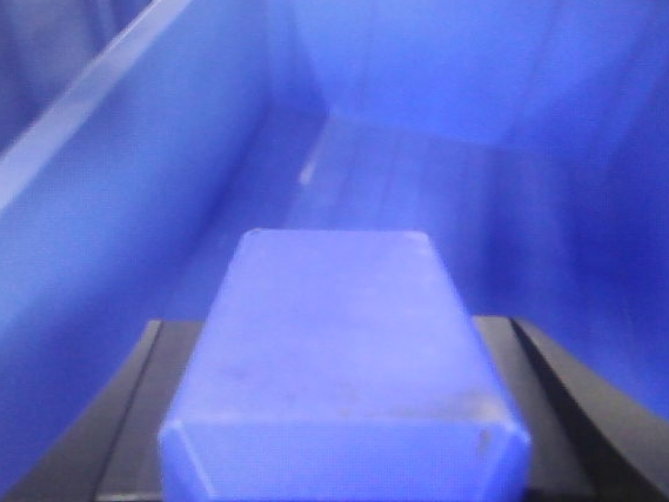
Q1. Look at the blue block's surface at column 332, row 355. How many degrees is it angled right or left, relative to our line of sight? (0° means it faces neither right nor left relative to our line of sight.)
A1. 2° left

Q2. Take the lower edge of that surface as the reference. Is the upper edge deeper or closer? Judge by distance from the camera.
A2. deeper

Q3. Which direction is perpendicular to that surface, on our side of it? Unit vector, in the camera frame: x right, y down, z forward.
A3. x=-0.02, y=-0.89, z=-0.46

